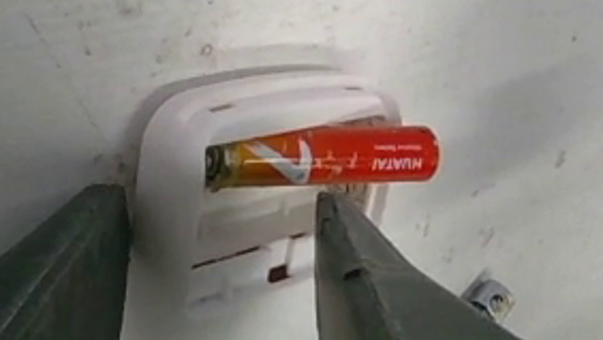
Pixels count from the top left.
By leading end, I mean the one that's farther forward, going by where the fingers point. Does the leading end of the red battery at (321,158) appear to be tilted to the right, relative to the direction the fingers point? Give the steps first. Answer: Ends: right (439,151); left (205,164)
Axis, left to right (right, down, forward): x=0.87, y=-0.06, z=0.49
Fingers: x=-0.02, y=-0.82, z=0.57
Result: yep
